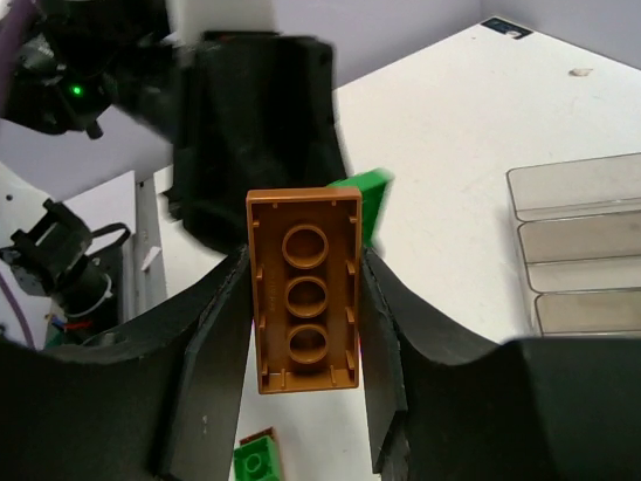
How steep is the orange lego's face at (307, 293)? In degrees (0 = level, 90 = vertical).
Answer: 66°
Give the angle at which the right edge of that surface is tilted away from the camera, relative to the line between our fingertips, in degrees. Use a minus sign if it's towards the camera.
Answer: 3
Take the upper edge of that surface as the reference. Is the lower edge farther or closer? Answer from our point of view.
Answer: farther
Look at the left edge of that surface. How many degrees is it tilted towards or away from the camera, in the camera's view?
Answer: 1° towards
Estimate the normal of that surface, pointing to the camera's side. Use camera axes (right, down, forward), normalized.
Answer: [0.04, 0.34, -0.94]
